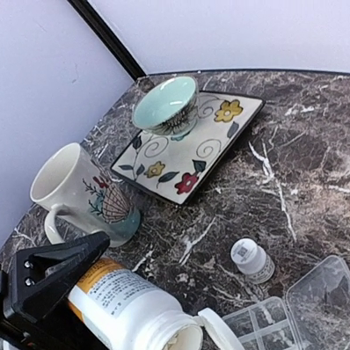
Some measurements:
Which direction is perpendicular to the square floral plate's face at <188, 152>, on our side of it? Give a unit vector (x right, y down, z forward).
[-0.51, -0.61, -0.61]

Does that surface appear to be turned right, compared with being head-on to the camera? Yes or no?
No.

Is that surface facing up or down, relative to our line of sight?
Up.

